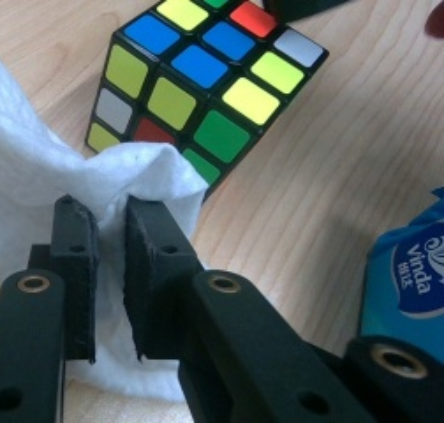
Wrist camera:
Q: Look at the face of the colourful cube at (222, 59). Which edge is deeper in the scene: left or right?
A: the right edge
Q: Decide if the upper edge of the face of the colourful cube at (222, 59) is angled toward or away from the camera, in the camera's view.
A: away from the camera
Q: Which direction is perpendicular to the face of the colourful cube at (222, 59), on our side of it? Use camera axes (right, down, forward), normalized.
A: (0.38, -0.43, -0.82)
